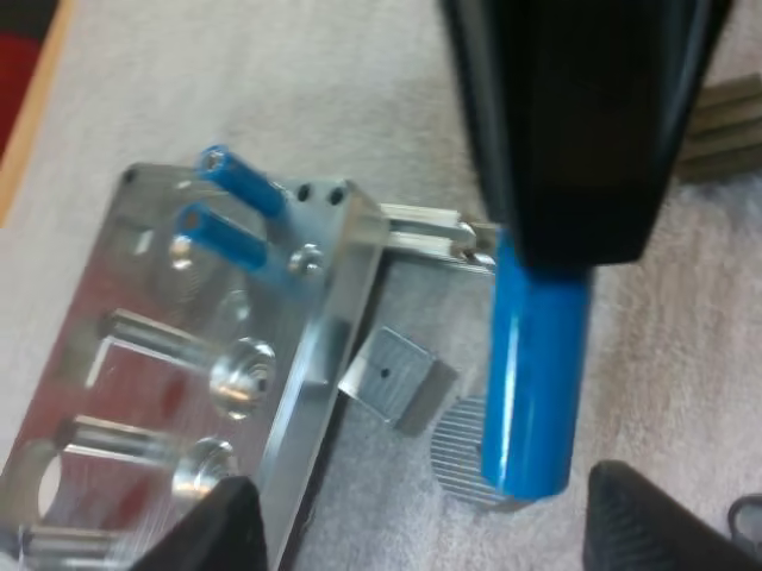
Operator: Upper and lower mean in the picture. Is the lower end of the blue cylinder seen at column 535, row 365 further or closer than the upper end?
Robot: further
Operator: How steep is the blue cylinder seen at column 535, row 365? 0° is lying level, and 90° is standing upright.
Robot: 38°
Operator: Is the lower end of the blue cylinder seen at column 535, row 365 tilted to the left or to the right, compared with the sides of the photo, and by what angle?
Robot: left by 4°
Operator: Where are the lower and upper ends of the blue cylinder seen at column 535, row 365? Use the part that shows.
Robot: column 525, row 499 and column 545, row 235
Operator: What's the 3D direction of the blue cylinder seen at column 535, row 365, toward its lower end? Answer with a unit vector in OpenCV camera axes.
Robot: x=0.02, y=0.92, z=0.38
